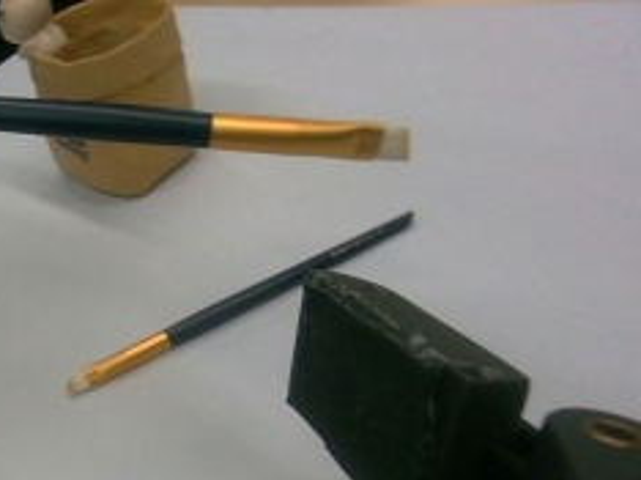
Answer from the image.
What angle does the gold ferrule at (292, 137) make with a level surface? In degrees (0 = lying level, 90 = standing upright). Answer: 22°
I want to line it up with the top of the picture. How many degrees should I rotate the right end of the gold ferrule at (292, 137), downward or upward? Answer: Turn it up by 4°
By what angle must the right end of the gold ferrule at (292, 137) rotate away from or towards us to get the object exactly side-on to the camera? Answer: Turn it towards us by 18°
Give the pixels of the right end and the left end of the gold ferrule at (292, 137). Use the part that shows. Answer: (381, 143) and (211, 131)
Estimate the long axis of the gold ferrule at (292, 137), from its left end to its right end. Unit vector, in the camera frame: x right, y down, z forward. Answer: x=0.93, y=0.10, z=0.36
